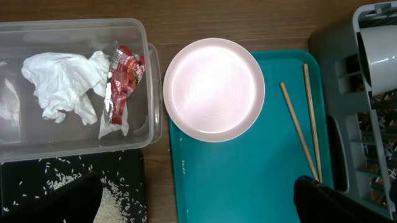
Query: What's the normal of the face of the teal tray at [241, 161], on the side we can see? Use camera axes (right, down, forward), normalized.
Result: (0.07, -0.04, -1.00)
